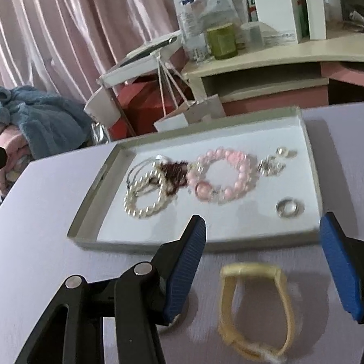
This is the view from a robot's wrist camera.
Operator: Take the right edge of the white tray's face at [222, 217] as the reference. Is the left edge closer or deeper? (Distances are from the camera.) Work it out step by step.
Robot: Normal (right, down, forward): (-0.40, -0.66, -0.63)
Result: Deeper.
